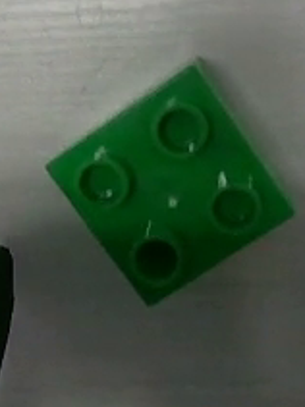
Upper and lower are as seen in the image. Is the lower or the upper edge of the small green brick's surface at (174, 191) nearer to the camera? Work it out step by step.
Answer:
Normal (right, down, forward): x=-0.11, y=0.26, z=-0.96
Result: the upper edge
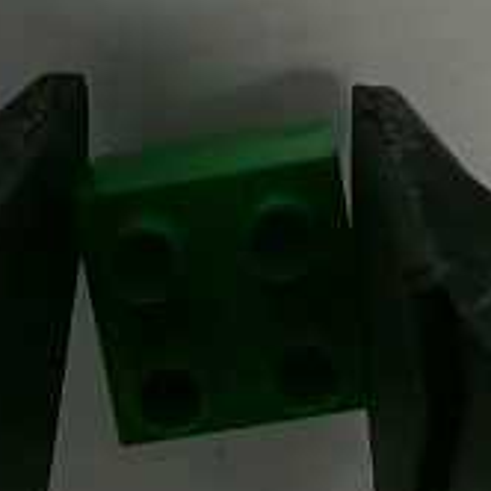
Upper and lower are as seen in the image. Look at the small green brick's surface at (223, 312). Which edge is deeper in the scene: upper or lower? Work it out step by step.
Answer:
Normal (right, down, forward): x=0.03, y=0.36, z=-0.93
Result: the lower edge
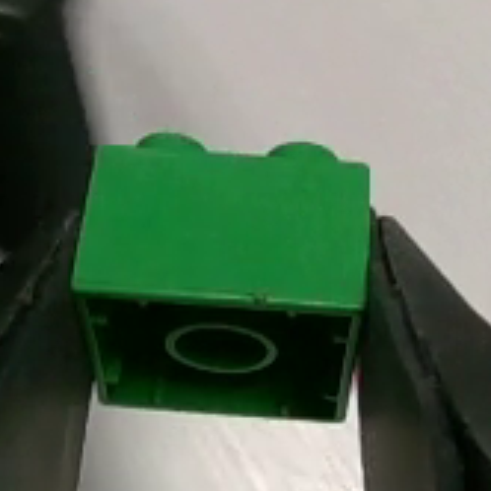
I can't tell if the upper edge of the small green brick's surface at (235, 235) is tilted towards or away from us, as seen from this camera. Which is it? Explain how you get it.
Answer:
Normal (right, down, forward): x=-0.02, y=-0.54, z=-0.84
Result: away from us
